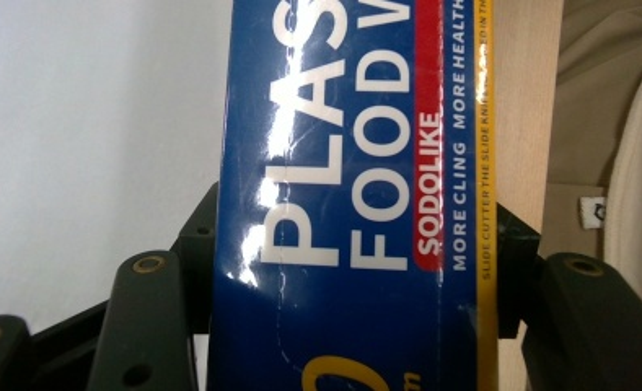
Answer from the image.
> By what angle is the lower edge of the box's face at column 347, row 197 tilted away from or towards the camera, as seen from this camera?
Towards by 7°
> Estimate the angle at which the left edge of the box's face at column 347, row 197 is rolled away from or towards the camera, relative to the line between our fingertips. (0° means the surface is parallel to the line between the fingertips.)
Away by 6°
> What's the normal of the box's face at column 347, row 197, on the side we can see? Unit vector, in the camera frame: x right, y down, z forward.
[-0.07, -0.13, -0.99]
